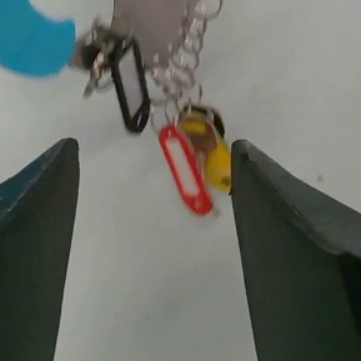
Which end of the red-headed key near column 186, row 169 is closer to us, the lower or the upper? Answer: The upper end
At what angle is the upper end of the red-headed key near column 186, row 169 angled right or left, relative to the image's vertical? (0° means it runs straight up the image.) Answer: 18 degrees left
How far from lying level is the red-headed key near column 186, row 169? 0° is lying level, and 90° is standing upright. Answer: 37 degrees
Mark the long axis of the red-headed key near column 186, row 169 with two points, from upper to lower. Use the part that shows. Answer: column 171, row 124 and column 202, row 215
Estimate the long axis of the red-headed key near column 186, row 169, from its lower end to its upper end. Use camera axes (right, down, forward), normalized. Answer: (-0.30, -0.87, -0.38)
